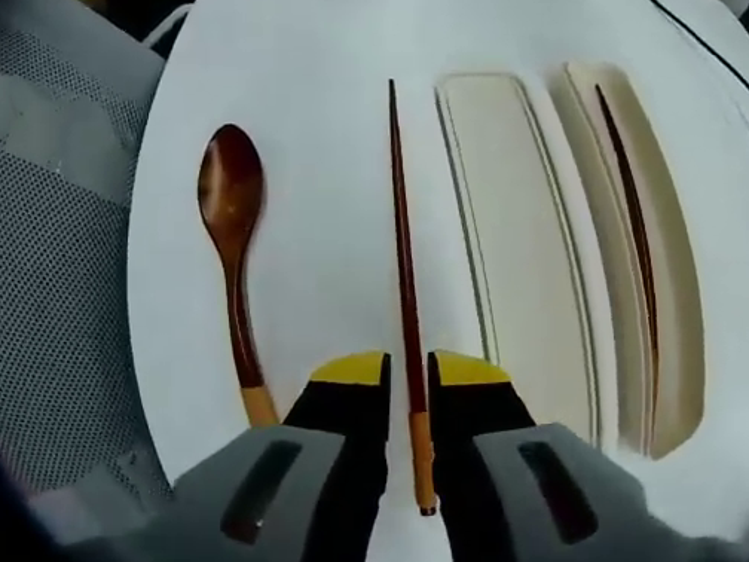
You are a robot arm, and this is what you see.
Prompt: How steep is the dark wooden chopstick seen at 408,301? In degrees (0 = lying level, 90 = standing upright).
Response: 1 deg

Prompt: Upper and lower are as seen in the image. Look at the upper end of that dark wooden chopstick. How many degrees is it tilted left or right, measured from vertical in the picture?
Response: left by 5 deg

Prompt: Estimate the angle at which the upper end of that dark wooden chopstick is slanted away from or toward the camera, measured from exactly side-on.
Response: away by 5 deg

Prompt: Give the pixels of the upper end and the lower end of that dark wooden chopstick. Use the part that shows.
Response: 390,80 and 427,515

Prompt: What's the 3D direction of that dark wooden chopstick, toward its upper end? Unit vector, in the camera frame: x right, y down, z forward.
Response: [-0.06, -0.99, 0.13]

